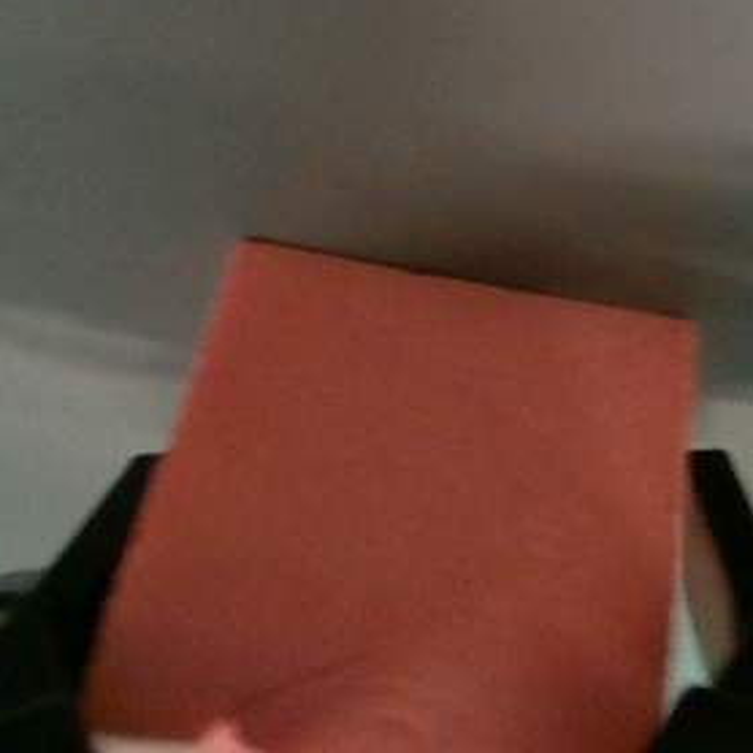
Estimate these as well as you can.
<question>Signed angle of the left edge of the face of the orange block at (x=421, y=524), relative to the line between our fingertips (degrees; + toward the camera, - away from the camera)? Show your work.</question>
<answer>Normal (right, down, forward): x=-0.02, y=-0.43, z=-0.90
Line between the fingertips: x=0.99, y=0.00, z=-0.11
Result: 5</answer>
